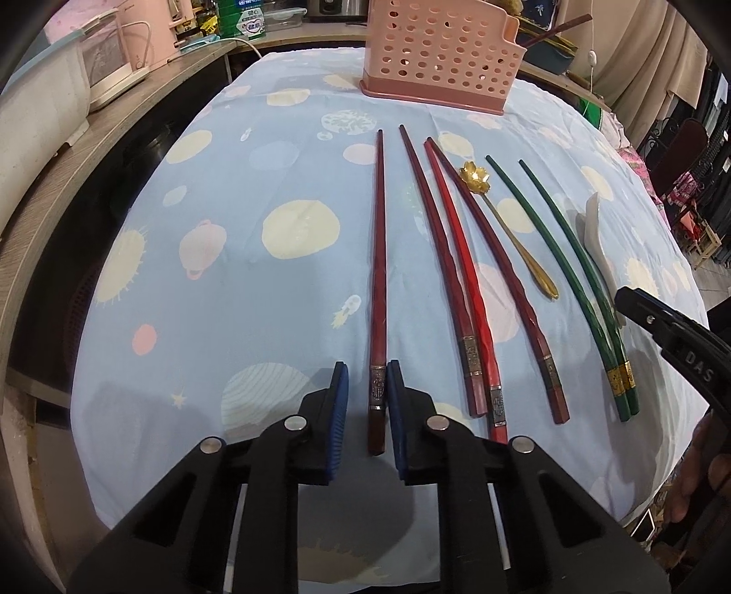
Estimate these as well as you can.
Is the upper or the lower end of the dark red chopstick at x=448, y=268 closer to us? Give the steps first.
Ends: upper x=400, y=125; lower x=480, y=416
Axis, lower to upper (right, down, forward): x=-0.09, y=-0.89, z=0.45
Result: The lower end.
